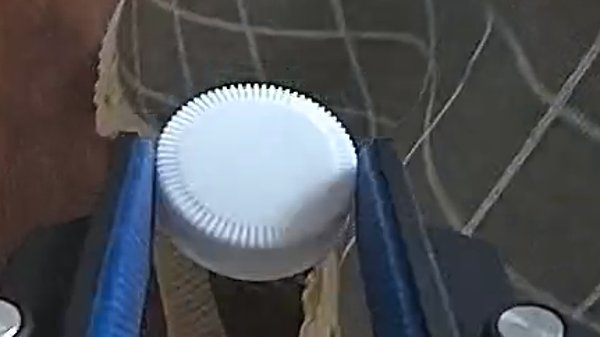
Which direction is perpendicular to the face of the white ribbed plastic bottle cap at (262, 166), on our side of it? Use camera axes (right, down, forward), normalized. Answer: [0.10, -0.37, -0.92]
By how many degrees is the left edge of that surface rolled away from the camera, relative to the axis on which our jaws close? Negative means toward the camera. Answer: -2
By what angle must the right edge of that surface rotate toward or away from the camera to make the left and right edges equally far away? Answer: turn it 4° toward the camera
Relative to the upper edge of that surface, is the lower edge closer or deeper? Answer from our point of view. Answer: closer
